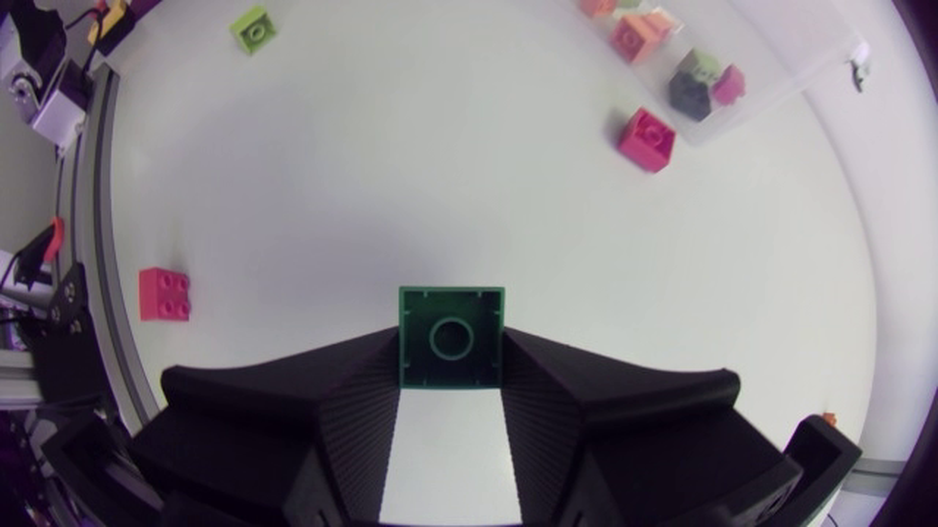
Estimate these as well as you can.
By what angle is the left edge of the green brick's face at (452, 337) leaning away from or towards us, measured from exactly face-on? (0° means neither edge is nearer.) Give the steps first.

Normal (right, down, forward): [0.08, -0.09, -0.99]
Result: Towards by 2 deg.

